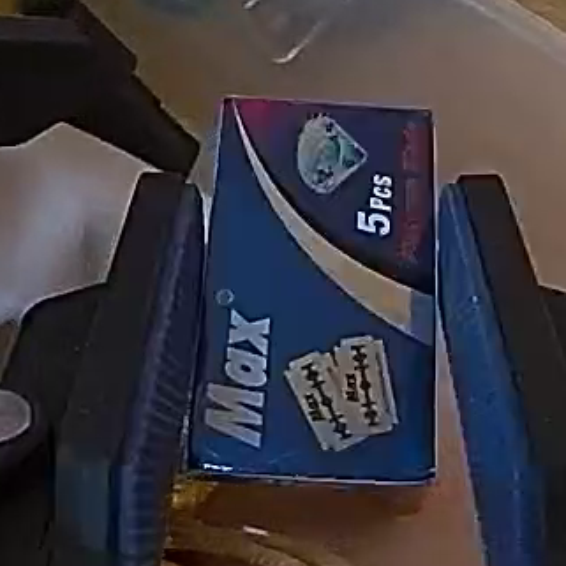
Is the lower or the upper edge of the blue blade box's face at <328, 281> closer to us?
the lower edge

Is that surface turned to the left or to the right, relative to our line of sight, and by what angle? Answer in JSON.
{"direction": "right", "degrees": 5}

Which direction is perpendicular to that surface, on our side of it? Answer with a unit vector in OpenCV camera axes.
(0.05, -0.38, -0.92)

